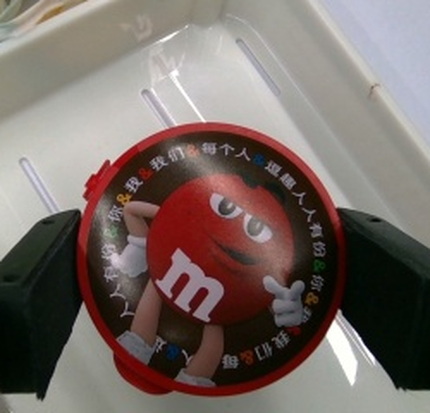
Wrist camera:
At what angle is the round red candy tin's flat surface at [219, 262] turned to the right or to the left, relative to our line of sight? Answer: Right by 8°
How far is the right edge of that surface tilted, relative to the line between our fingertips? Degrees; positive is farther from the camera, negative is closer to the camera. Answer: 0
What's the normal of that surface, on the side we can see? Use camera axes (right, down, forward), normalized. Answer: x=0.12, y=-0.14, z=-0.98
